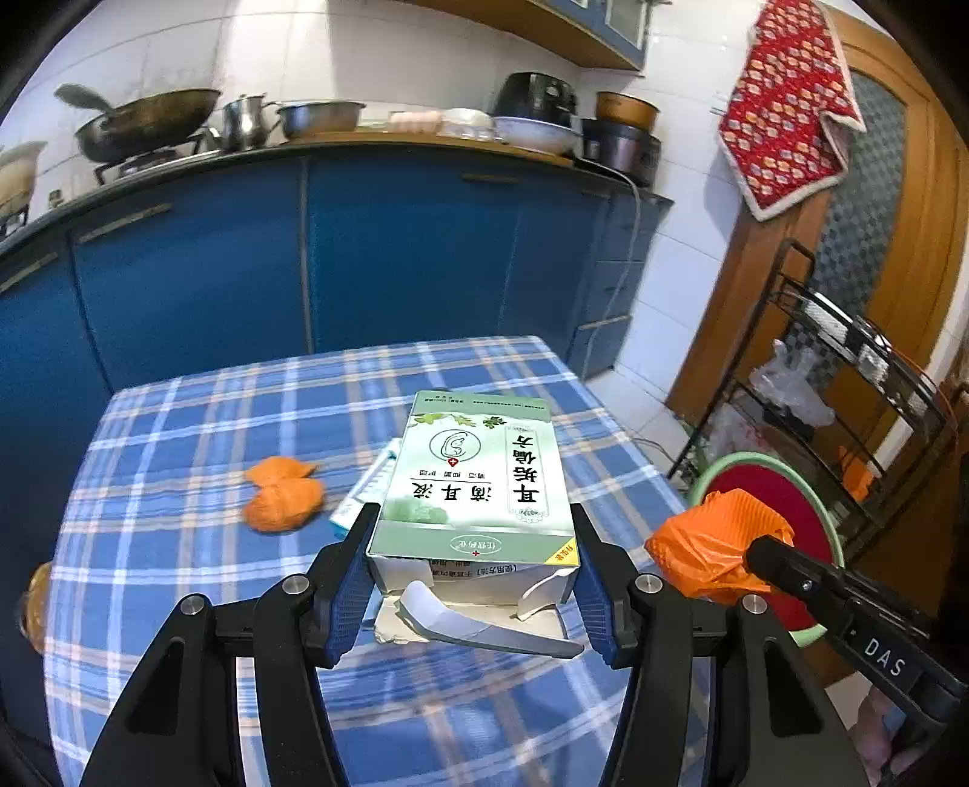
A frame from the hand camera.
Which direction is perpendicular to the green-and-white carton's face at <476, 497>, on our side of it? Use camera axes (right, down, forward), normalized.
(0.07, -0.83, -0.55)
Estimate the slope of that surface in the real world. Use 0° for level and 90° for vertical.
5 degrees
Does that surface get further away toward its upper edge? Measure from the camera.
yes
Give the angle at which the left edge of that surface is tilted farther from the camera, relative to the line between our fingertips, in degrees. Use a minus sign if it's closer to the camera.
-3
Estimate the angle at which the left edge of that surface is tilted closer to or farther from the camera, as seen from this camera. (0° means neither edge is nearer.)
4 degrees closer
